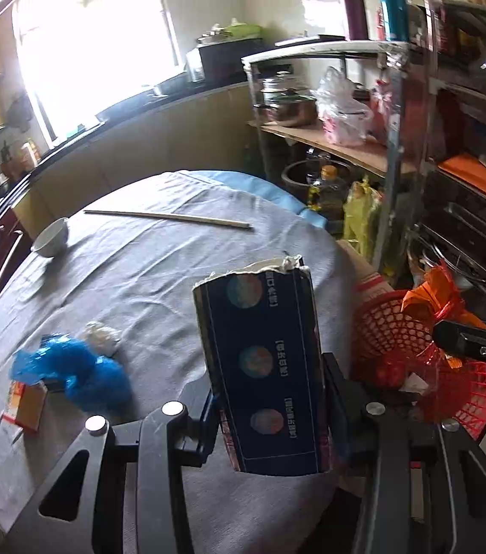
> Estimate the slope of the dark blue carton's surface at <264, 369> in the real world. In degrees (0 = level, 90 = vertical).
42 degrees
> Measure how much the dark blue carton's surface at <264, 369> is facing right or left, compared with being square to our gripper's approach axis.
3 degrees left
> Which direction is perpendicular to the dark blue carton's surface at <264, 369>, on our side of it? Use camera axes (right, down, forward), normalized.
(-0.14, -0.01, -0.99)
